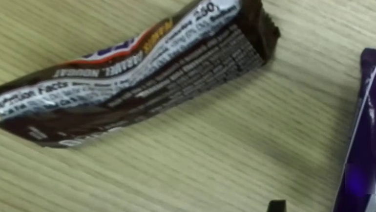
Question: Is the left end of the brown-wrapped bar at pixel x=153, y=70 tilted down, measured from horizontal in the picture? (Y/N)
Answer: Y

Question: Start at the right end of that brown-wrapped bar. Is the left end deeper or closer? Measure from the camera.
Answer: deeper

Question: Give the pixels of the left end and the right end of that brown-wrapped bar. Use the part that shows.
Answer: x=4, y=132 and x=274, y=20

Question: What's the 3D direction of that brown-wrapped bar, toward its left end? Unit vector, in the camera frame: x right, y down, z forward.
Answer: (-0.84, 0.37, 0.40)

